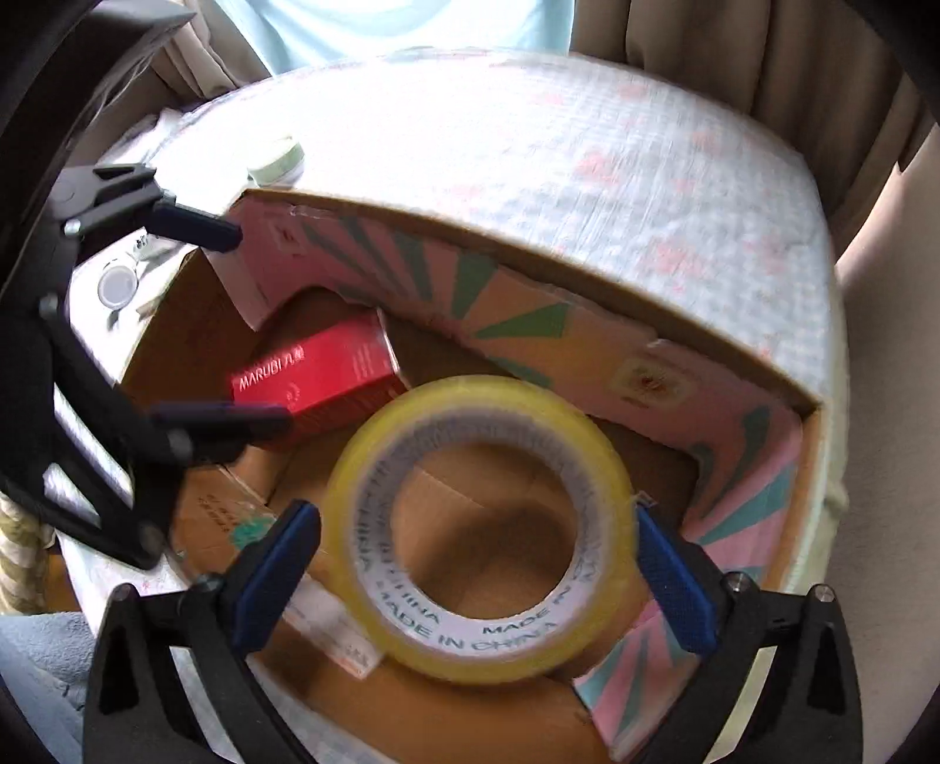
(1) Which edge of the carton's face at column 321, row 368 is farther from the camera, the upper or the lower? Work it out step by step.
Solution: Normal (right, down, forward): [-0.12, -0.31, -0.94]
Result: upper
